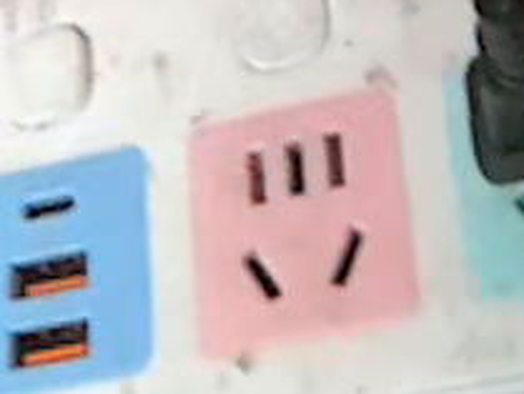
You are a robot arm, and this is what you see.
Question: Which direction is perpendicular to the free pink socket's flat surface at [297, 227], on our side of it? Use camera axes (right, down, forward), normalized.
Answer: x=-0.35, y=-0.31, z=-0.88

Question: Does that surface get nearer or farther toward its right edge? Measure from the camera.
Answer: Nearer

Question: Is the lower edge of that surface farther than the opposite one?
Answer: No

